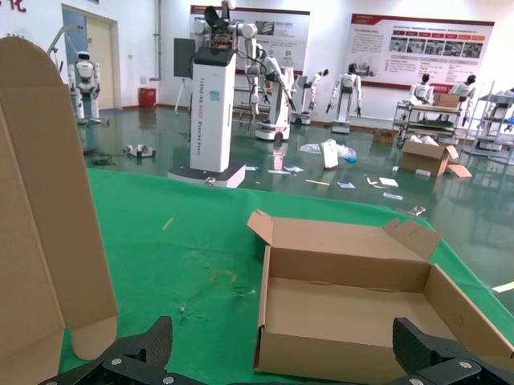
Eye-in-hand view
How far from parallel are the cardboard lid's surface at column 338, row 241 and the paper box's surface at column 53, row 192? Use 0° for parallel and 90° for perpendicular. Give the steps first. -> Normal (right, down, forward): [0.08, -0.96, -0.25]
Other normal: [0.54, 0.28, -0.79]
Result: 88°
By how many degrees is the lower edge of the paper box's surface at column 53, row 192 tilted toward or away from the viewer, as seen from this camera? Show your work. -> Normal (right, down, forward): [0.54, 0.28, -0.79]
Result: Away from the viewer by 17°
